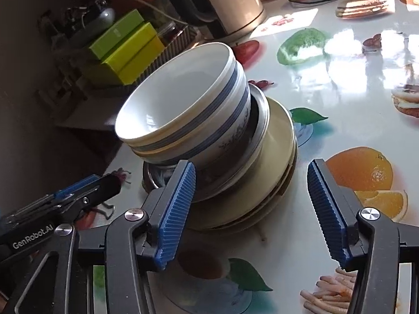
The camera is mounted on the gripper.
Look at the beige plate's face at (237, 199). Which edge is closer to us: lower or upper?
The lower edge
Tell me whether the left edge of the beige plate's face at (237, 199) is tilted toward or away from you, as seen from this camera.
Away from me
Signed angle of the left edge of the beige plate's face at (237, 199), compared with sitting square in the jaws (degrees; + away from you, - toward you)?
30
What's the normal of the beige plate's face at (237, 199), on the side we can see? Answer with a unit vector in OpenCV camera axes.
(-0.57, -0.63, -0.53)
